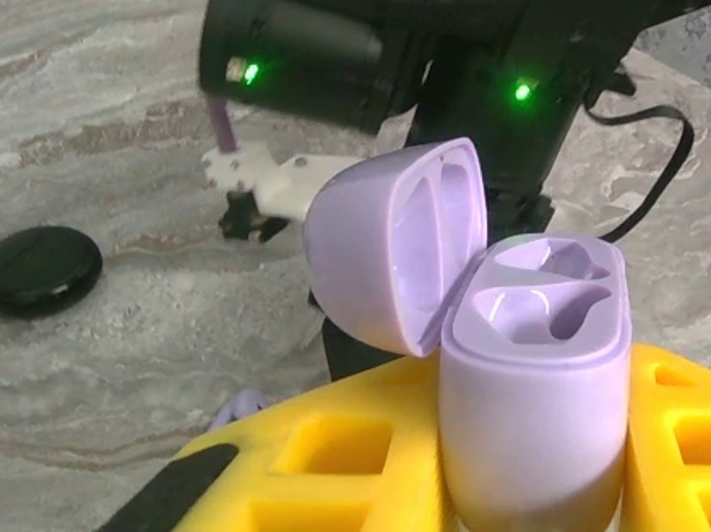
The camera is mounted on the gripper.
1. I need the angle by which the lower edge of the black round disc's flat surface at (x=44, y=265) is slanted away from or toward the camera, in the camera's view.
39 degrees toward
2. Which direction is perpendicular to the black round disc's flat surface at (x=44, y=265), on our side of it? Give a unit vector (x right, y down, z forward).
x=0.13, y=-0.61, z=-0.78
